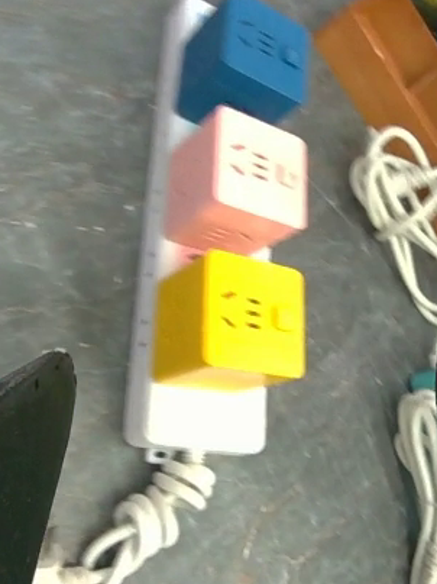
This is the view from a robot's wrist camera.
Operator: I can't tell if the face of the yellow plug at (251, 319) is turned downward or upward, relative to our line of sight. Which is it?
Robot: Up
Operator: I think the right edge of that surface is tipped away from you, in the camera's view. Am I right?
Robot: Yes
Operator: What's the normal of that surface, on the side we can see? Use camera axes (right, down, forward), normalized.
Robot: (0.49, -0.27, -0.83)
